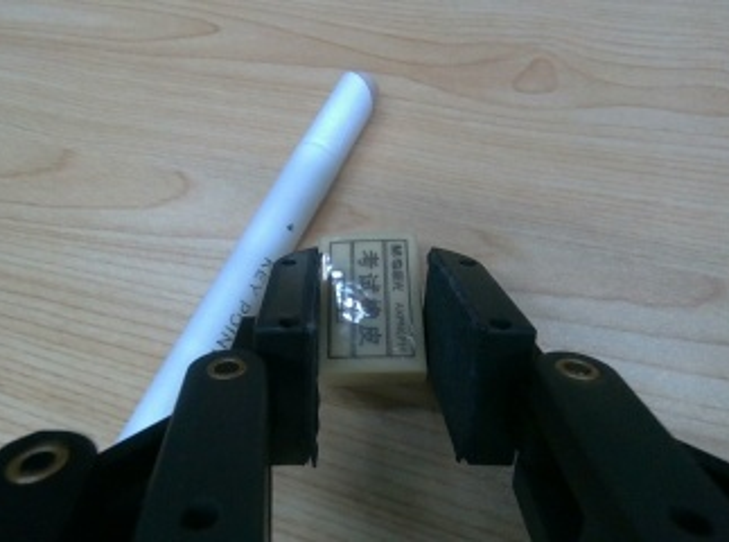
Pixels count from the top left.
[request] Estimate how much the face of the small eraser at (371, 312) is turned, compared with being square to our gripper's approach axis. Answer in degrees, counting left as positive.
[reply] 4
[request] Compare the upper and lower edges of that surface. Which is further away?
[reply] upper
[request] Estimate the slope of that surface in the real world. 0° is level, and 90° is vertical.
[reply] 4°
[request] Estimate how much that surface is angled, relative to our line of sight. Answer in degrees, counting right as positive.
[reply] 2
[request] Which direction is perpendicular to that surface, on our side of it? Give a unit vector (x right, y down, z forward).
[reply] [0.02, -0.42, -0.91]
